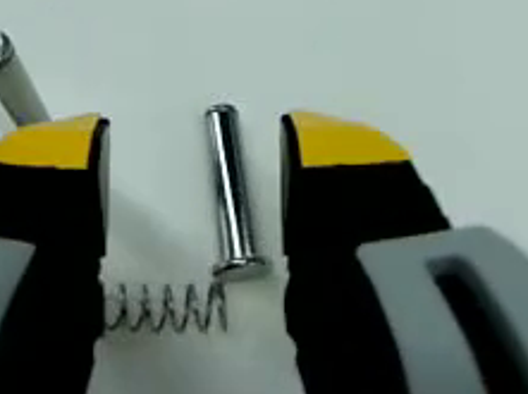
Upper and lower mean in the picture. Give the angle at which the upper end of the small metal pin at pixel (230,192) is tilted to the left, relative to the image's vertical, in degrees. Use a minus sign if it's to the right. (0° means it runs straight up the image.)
7
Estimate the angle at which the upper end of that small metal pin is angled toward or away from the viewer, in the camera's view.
away by 27°
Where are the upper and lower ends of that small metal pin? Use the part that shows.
(220,104) and (241,279)
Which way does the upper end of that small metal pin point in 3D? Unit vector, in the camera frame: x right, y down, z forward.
[-0.15, -0.90, 0.42]
